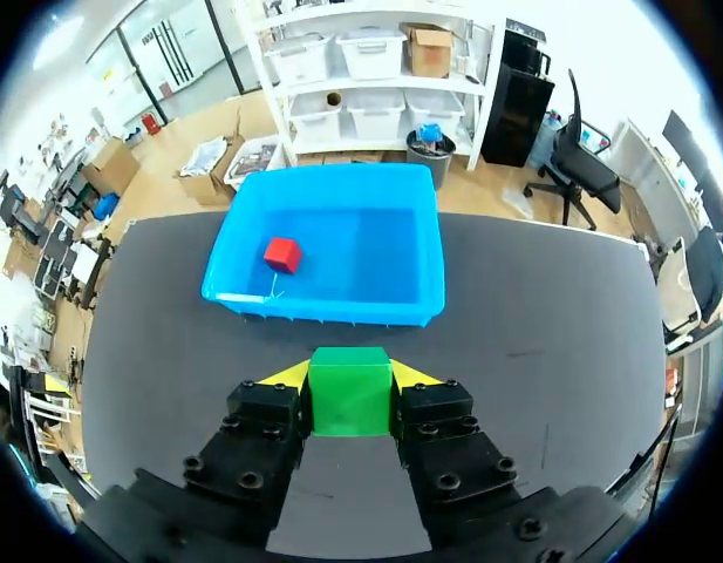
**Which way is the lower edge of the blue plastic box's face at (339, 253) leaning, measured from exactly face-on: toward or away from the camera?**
toward

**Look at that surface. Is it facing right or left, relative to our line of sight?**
left

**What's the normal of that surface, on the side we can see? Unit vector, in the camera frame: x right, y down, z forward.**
[-0.10, -0.38, -0.92]

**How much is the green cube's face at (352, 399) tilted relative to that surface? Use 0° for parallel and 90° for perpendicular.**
18 degrees

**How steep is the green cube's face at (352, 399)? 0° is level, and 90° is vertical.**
19 degrees

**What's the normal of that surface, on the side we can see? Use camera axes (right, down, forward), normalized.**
[0.04, -0.11, -0.99]

